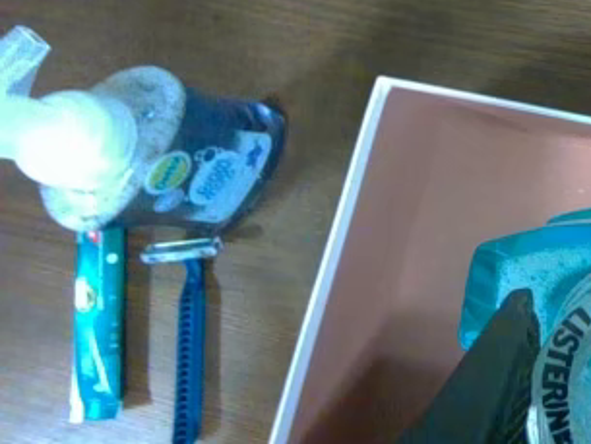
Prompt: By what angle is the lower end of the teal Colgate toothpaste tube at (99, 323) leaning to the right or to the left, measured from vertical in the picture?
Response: left by 1°

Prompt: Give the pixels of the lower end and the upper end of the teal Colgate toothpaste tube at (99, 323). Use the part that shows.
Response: (97, 422) and (101, 231)

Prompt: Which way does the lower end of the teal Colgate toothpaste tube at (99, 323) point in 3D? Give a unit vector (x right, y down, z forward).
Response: (0.08, 0.99, -0.07)

